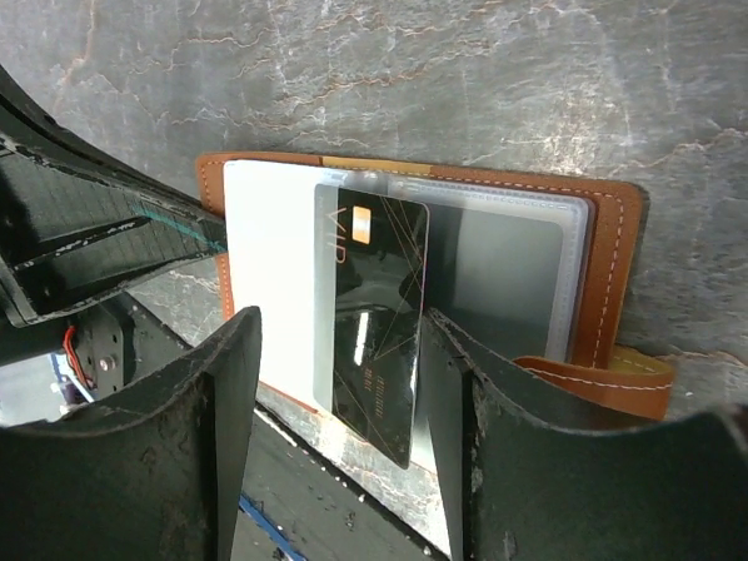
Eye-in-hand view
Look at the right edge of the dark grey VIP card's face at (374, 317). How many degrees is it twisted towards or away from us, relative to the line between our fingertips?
towards us by 45°
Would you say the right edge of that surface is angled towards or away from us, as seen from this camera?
towards us
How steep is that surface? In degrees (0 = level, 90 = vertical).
4°
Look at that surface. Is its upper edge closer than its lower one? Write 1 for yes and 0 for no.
1
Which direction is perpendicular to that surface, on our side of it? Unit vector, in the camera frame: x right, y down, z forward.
x=-0.66, y=0.21, z=-0.72
